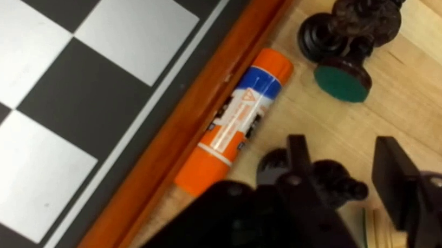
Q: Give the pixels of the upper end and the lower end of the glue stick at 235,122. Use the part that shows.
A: 280,53 and 189,193
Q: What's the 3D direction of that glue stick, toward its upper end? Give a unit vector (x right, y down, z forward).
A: (0.54, -0.83, 0.13)
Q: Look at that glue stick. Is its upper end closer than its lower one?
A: No
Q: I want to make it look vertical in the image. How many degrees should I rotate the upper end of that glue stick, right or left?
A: Turn it 33° left
